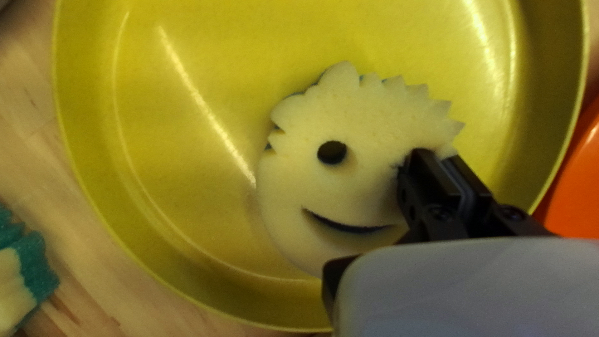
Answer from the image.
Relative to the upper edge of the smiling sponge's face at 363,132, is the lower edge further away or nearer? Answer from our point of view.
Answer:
further away
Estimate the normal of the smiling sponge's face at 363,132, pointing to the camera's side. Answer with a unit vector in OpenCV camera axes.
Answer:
x=-0.09, y=0.32, z=-0.94
